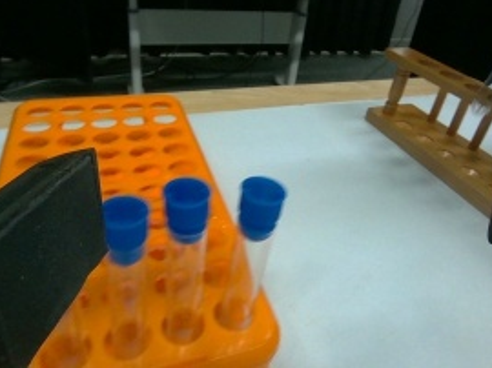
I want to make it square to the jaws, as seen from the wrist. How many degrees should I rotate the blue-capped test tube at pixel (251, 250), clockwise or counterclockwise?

Turn it counterclockwise by 10°.

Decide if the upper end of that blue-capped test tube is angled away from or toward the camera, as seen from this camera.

Toward the camera.

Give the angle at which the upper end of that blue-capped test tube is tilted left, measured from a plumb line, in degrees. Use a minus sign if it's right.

-3

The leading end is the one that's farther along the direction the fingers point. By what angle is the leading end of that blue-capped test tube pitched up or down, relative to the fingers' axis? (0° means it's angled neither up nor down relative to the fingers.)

Down by 75°.

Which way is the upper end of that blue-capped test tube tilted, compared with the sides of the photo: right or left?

Right.

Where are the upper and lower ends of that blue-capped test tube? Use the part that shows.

(268, 178) and (233, 329)

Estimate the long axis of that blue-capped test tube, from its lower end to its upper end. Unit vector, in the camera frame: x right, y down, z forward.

[0.15, -0.78, -0.61]

